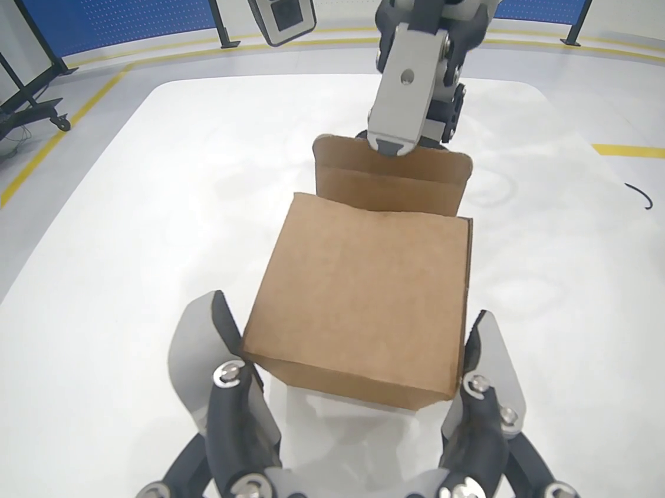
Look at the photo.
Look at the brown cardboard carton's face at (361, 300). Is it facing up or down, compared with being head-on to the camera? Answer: up
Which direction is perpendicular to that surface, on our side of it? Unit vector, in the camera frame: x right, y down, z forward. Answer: [-0.07, -0.71, -0.70]
